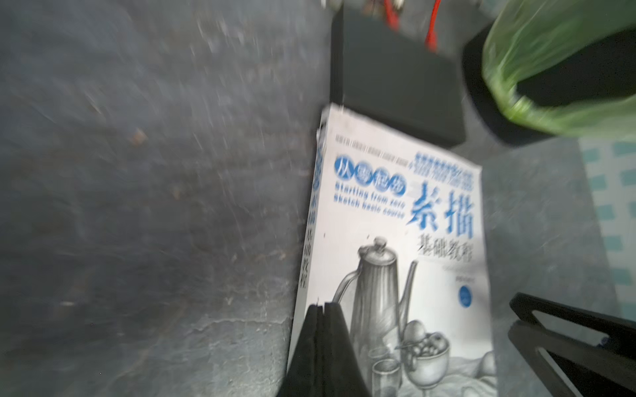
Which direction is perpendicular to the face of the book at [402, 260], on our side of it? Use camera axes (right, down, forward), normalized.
x=0.44, y=-0.16, z=-0.88
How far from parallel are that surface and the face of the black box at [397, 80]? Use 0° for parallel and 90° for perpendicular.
2 deg
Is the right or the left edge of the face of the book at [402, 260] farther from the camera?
the right edge
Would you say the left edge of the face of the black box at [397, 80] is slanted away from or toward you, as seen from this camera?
toward me
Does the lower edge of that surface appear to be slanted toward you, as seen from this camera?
yes
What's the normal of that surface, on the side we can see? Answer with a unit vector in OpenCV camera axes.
x=0.41, y=-0.14, z=-0.90
